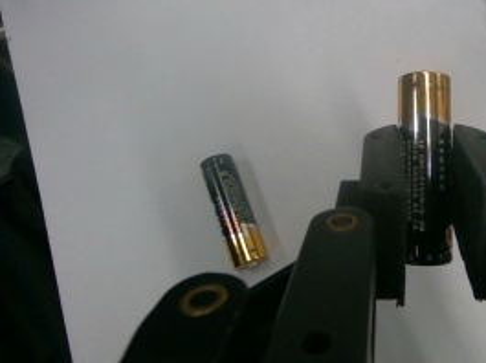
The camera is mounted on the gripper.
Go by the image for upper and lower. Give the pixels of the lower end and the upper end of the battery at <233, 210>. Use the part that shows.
<253, 265> and <214, 155>

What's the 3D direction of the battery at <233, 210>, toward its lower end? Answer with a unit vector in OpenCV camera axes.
x=0.33, y=0.92, z=-0.20

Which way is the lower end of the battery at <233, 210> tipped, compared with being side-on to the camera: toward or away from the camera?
Toward the camera.

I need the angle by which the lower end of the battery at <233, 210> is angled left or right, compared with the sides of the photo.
20 degrees right.

